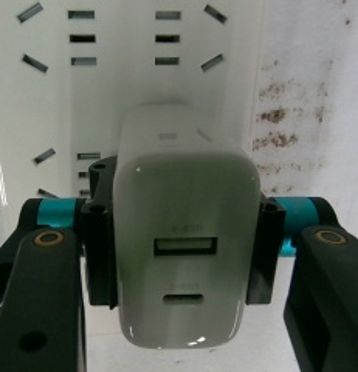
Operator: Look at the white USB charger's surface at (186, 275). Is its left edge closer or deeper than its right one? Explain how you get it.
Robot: Normal (right, down, forward): (0.15, 0.36, -0.92)
Result: Closer
